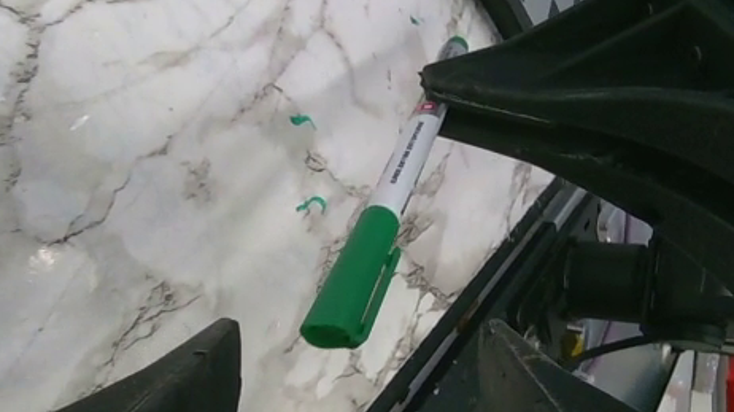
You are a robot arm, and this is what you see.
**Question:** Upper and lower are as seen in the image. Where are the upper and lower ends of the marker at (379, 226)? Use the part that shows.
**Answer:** (431, 99) and (328, 352)

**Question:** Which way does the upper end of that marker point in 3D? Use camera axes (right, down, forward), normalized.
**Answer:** x=0.29, y=-0.65, z=0.70

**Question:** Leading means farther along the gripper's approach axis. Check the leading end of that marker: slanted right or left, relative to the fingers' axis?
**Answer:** right

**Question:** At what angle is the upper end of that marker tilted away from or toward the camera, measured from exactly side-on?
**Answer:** away by 46°

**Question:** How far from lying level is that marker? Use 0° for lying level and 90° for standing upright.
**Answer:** 12°

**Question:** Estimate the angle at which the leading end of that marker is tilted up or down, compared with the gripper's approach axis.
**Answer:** down by 3°

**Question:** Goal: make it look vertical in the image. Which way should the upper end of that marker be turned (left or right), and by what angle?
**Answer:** turn it left by 22°

